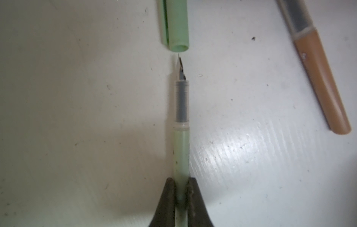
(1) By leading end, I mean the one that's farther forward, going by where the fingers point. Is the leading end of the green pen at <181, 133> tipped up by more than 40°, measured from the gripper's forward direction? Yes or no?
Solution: yes
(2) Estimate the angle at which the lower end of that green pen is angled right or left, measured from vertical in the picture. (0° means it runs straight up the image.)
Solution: 0°
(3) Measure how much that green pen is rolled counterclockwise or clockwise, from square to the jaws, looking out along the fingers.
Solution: clockwise by 1°
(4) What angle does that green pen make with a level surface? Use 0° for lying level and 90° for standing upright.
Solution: 5°
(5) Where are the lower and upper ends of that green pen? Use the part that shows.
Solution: <180, 226> and <182, 56>
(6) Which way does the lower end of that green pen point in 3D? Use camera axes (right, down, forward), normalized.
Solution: [-0.01, 1.00, 0.02]
